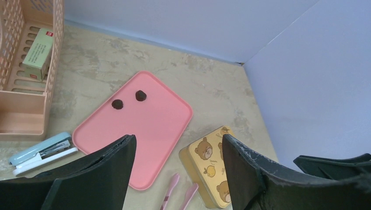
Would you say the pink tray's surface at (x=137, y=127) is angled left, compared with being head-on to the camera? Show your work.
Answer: Normal (right, down, forward): x=0.49, y=-0.44, z=-0.76
Result: no
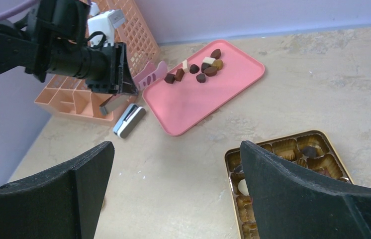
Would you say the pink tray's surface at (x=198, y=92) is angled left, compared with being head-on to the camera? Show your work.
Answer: Normal (right, down, forward): x=-0.33, y=-0.53, z=-0.78
Result: yes
